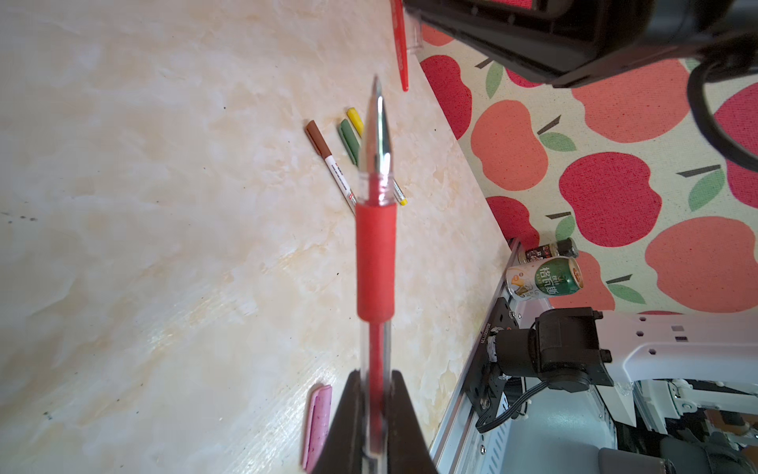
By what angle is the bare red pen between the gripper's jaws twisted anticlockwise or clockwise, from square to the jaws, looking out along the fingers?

0°

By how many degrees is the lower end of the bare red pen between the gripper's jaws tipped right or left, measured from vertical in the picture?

0°

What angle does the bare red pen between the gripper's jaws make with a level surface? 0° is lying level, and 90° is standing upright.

27°

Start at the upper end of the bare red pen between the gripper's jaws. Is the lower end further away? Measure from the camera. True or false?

true

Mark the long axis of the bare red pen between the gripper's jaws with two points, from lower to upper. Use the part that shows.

(375, 472) and (377, 76)

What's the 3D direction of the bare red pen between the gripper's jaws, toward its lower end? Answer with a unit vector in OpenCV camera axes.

(-0.01, 0.96, 0.26)

